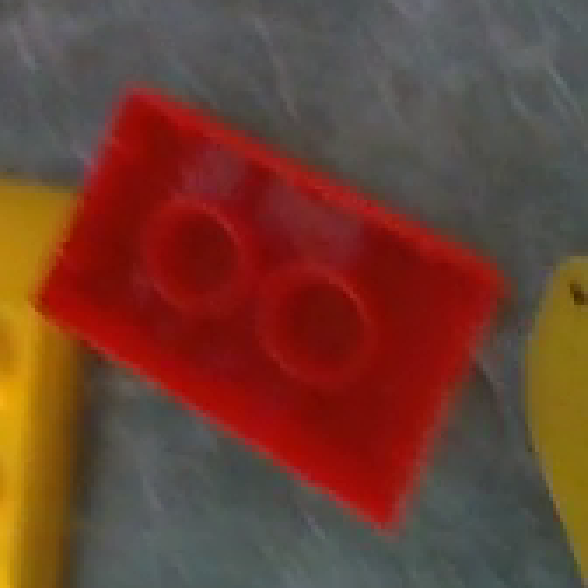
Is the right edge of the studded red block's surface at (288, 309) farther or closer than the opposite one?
closer

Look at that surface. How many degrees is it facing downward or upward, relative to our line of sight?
0°

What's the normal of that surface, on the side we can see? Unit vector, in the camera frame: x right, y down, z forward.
[-0.22, -0.02, -0.97]

